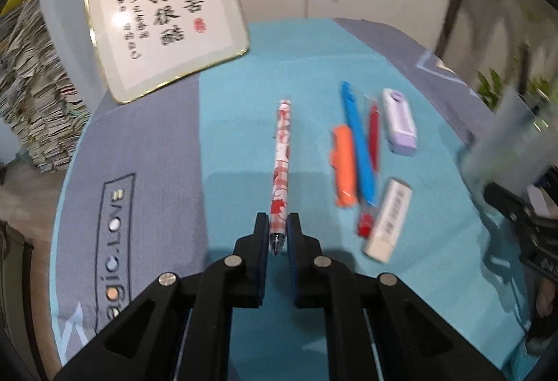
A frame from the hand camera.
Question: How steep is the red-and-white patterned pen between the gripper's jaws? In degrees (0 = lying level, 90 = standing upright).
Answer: 1°.

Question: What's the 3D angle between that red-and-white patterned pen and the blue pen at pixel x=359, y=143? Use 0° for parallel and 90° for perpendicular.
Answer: 4°.

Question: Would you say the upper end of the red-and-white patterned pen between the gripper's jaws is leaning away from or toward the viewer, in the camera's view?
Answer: Away.

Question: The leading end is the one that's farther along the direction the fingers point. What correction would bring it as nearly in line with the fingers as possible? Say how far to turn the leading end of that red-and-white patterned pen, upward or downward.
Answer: Turn it 39° down.

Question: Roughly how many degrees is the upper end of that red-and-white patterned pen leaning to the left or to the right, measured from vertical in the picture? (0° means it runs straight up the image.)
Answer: 3° right.

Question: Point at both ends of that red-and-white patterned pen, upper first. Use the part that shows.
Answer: x=284, y=99 and x=276, y=255

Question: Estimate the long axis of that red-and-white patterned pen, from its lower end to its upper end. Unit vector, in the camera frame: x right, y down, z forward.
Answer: x=0.05, y=-0.87, z=0.48

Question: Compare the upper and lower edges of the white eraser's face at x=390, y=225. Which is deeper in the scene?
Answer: Upper.

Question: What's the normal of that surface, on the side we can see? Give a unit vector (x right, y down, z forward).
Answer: x=0.00, y=-0.42, z=-0.91

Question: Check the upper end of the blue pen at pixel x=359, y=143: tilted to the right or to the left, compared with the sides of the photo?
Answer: Left.

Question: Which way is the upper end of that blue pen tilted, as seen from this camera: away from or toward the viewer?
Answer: Away.

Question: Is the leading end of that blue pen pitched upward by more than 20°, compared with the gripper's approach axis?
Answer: Yep.

